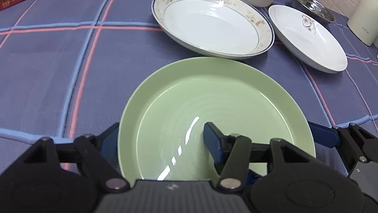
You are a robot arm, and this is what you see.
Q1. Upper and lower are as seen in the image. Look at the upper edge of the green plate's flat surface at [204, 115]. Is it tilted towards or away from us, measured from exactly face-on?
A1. Away from us.

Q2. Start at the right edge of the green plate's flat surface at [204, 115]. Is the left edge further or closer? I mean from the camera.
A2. Closer.

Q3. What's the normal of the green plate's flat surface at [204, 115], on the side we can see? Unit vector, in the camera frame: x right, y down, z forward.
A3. (0.22, -0.42, -0.88)

